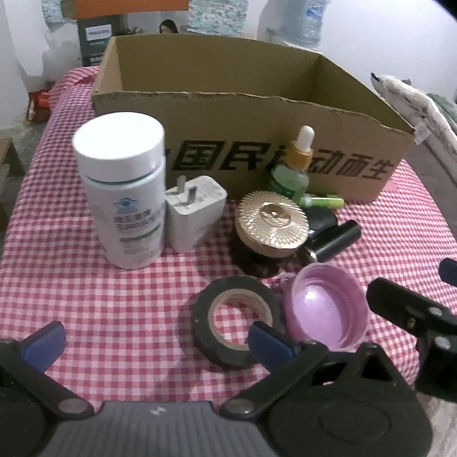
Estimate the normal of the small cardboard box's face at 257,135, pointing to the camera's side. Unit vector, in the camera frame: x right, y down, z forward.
x=0.19, y=0.78, z=-0.59
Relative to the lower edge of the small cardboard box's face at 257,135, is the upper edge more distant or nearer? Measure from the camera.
Nearer.
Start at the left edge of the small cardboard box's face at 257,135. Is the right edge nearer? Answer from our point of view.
No.
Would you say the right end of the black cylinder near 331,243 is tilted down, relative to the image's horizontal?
No.
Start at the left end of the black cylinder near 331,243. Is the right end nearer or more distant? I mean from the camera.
More distant.
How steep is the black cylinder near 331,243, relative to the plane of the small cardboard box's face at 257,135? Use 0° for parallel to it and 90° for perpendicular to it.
22 degrees.
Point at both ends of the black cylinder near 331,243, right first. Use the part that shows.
359,226 and 303,259
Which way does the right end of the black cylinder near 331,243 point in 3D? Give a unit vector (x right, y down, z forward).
x=0.82, y=-0.31, z=0.48
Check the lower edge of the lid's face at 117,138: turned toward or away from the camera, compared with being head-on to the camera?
Toward the camera.
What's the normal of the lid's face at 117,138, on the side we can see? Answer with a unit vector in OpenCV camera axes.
x=0.23, y=-0.59, z=-0.77
